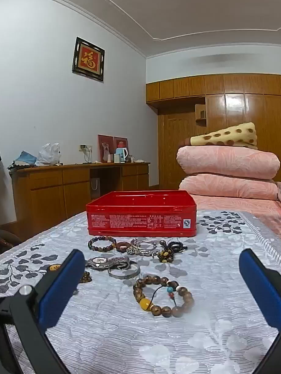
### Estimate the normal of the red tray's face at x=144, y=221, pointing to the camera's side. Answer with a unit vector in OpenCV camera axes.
[-0.14, 0.10, -0.99]

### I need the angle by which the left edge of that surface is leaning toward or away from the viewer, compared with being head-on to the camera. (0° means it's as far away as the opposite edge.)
Away by 7°

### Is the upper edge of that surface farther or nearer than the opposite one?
Nearer

